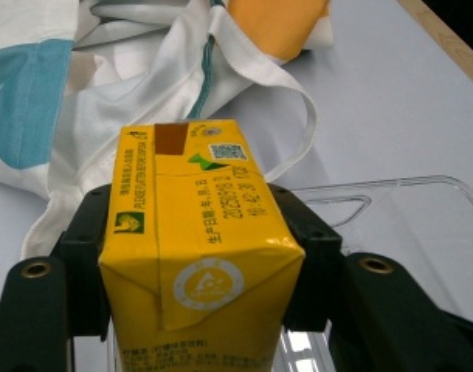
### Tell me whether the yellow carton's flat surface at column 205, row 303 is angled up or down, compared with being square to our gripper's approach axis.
Down

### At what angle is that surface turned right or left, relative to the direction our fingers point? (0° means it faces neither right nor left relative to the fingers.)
Right by 3°

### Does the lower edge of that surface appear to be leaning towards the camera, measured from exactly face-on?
No

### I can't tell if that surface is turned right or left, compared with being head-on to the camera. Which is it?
Right

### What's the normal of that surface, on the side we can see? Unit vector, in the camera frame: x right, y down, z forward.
[0.24, 0.49, -0.84]

